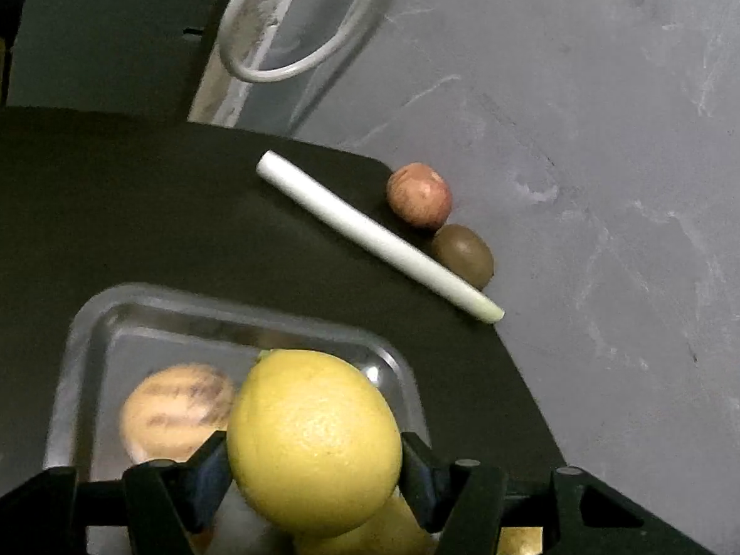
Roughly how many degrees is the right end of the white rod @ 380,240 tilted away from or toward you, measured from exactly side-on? 7° away from me
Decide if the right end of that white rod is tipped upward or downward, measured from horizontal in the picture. Downward
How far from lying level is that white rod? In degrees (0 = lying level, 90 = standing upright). 0°
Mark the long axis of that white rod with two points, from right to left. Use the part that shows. 498,322 and 258,163
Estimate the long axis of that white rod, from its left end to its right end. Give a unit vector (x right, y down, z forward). x=0.83, y=0.54, z=0.14
